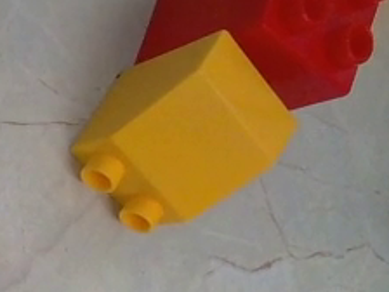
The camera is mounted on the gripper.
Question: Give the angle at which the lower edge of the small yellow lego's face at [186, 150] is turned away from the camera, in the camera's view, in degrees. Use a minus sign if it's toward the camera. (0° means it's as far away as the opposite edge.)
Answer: 24

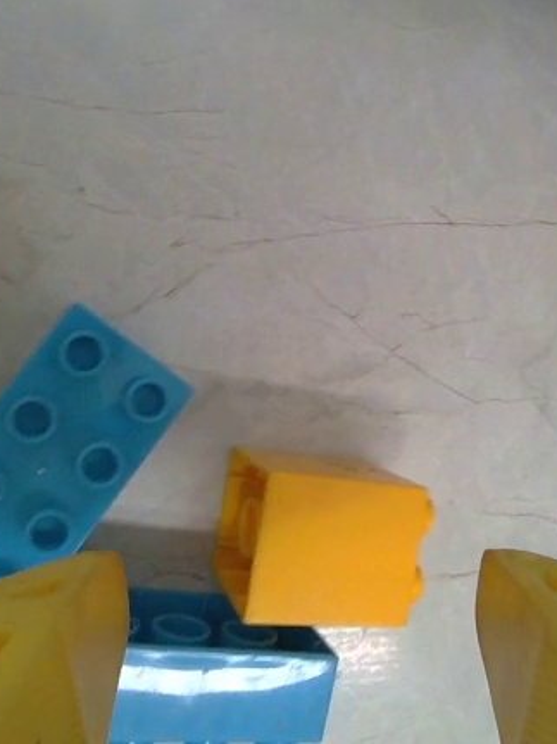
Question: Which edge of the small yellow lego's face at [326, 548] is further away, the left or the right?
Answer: Right

